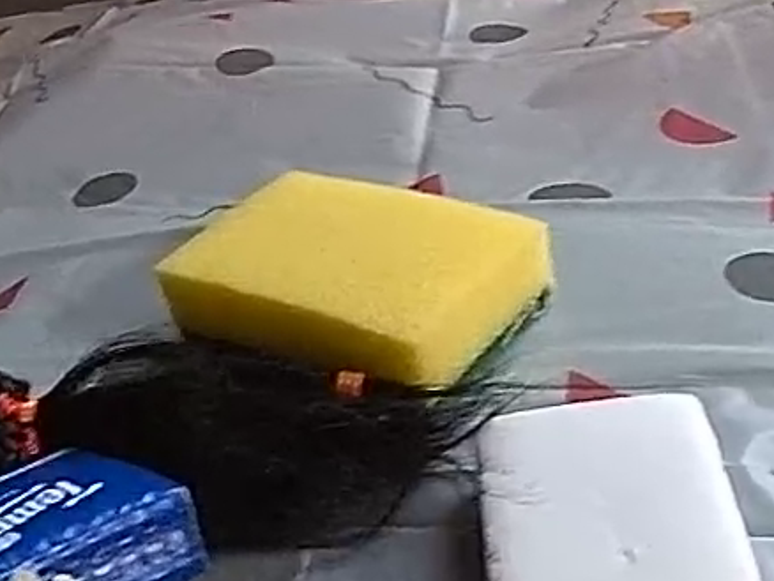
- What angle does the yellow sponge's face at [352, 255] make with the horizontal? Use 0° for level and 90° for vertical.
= 3°
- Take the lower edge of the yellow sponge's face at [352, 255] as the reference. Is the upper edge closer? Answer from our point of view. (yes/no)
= no
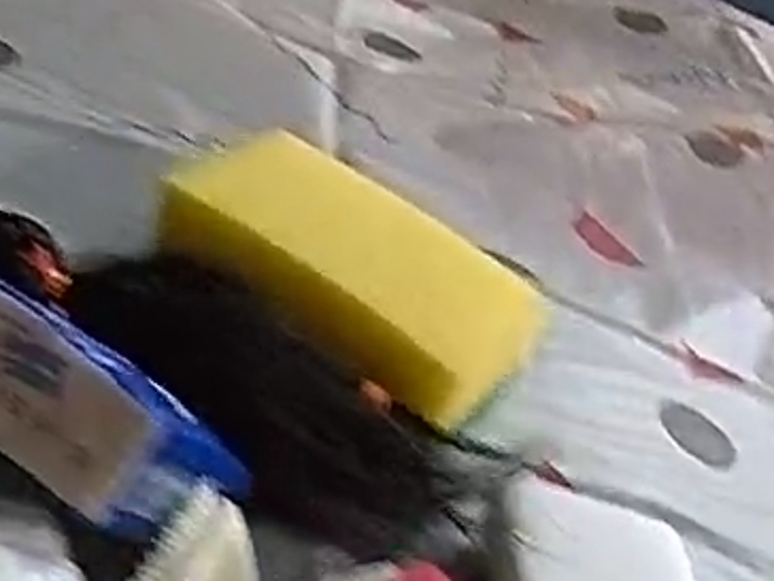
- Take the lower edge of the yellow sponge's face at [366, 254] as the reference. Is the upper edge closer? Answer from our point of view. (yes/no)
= no
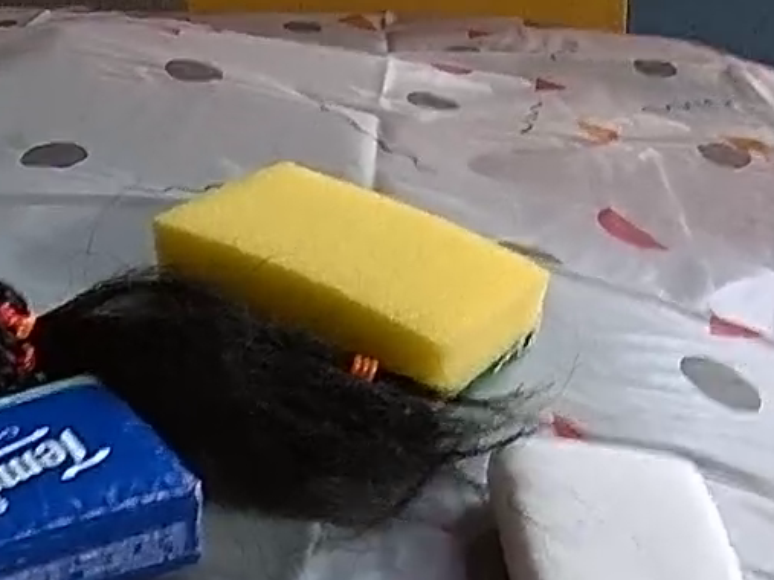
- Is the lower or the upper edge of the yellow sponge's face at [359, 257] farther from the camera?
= upper
